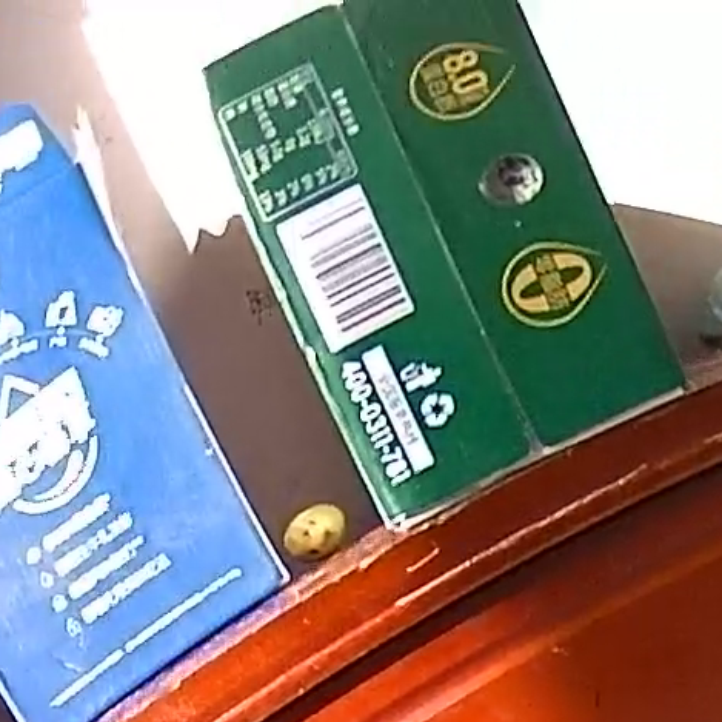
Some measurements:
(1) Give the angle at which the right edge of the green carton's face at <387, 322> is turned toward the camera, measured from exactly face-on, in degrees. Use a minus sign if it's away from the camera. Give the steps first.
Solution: Normal (right, down, forward): x=-0.10, y=-0.06, z=-0.99
Result: 4
